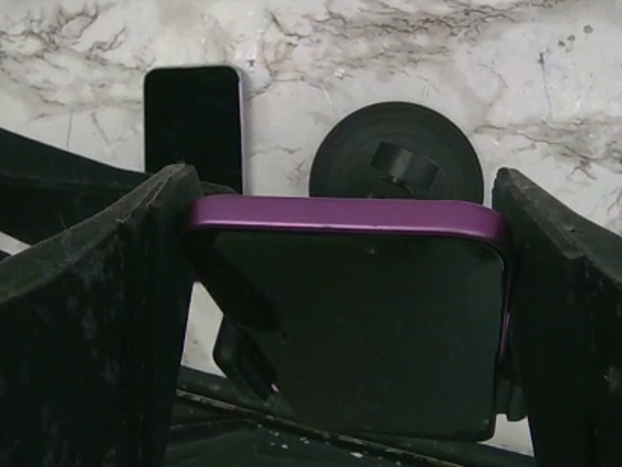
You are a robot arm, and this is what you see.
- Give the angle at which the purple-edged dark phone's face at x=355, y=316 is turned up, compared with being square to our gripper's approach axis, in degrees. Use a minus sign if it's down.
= 6
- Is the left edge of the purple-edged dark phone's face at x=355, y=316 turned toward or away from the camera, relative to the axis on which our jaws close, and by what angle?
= away from the camera by 8°
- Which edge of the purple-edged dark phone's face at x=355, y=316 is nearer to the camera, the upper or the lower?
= the upper edge
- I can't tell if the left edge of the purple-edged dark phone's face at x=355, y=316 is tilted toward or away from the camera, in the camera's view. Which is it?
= away from the camera
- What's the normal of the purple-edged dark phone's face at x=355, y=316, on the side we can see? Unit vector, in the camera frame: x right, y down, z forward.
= (-0.20, 0.81, -0.55)
